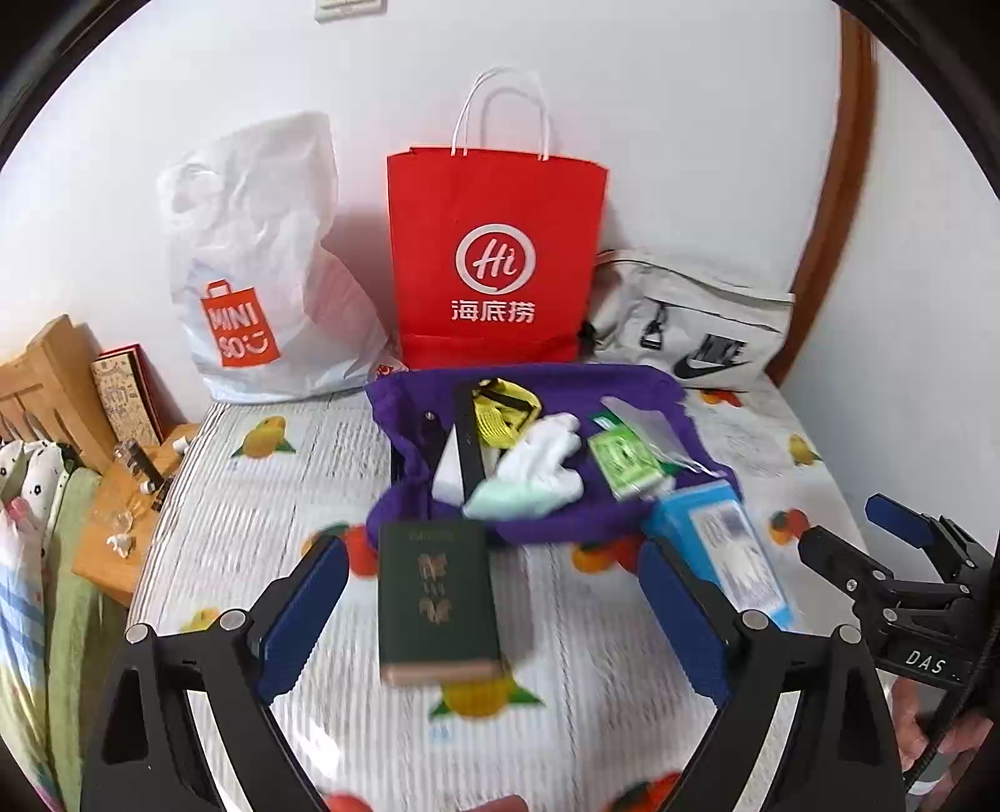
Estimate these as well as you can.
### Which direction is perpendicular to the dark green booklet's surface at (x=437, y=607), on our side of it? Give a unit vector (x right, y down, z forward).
(0.08, -0.72, -0.69)

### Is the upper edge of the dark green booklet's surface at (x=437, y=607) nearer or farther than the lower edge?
Farther.

